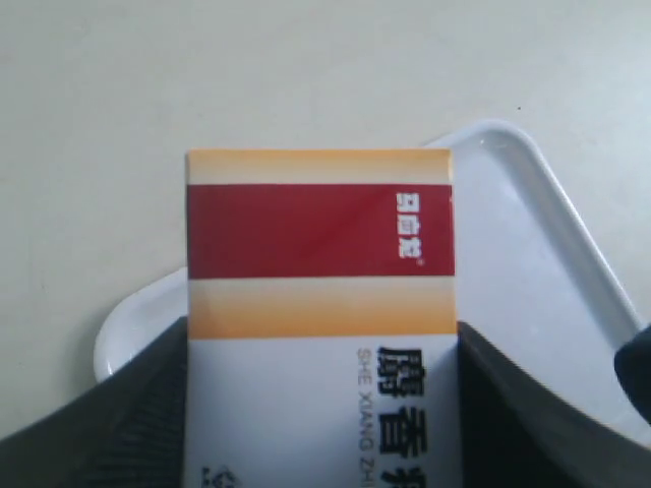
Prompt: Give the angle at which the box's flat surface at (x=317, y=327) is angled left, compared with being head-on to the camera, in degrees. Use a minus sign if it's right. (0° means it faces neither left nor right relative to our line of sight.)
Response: -3

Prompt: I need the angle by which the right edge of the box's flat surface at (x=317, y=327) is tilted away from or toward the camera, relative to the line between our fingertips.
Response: away from the camera by 4°

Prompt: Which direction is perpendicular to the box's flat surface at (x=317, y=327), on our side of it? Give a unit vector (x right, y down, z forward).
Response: [0.08, -0.07, -0.99]

